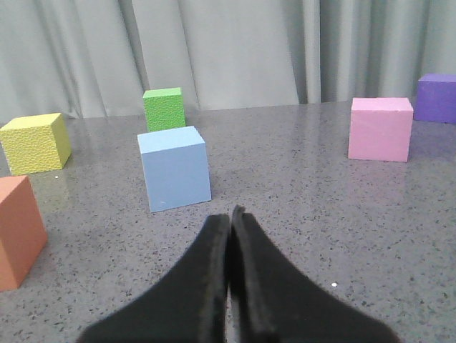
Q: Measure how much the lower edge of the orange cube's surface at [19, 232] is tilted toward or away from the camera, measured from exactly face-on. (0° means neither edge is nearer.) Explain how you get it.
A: Normal (right, down, forward): [0.99, -0.10, 0.07]
Result: 7 degrees toward the camera.
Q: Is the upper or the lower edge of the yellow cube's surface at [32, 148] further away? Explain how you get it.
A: Normal (right, down, forward): [0.25, 0.41, -0.88]
Result: The lower edge.
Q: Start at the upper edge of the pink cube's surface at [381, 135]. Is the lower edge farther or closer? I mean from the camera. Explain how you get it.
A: Normal (right, down, forward): [-0.35, 0.42, -0.84]
Result: Farther.
